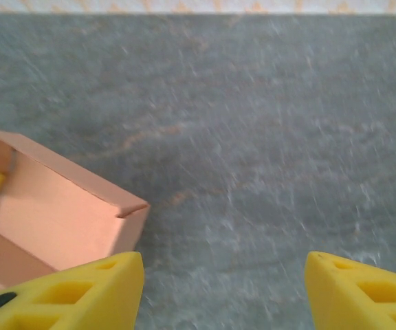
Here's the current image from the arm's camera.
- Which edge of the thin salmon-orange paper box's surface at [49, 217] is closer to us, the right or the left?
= right
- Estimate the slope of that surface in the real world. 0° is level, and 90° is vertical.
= 33 degrees
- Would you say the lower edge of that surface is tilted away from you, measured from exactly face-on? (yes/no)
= yes
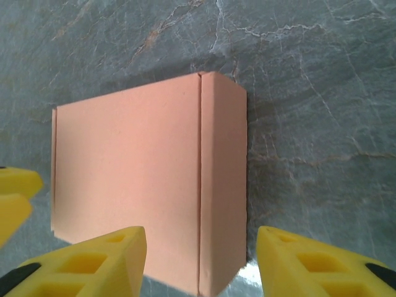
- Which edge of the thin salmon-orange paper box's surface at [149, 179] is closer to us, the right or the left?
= right
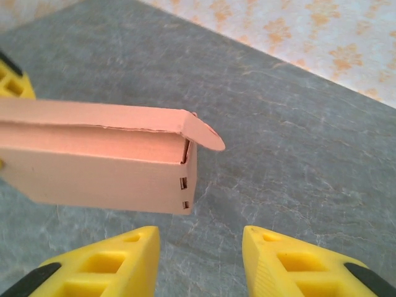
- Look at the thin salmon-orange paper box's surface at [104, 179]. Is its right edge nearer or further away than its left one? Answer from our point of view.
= nearer
